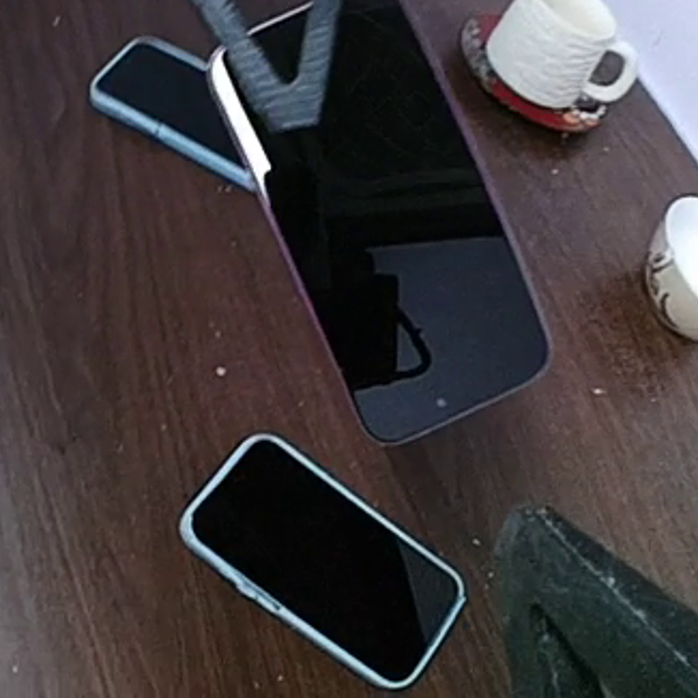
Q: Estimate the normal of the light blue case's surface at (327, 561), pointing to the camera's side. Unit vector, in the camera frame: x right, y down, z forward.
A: x=0.35, y=-0.43, z=-0.83
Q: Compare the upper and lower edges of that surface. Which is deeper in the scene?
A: The upper edge.
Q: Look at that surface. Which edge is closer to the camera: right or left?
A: The left edge.
